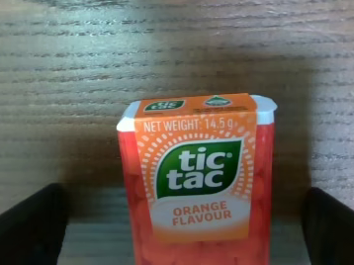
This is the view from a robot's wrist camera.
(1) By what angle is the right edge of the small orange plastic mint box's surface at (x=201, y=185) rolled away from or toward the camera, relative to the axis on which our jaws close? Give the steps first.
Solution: Normal (right, down, forward): x=-0.03, y=0.35, z=-0.93
Line between the fingertips: x=1.00, y=0.02, z=-0.07
Result: away by 2 deg
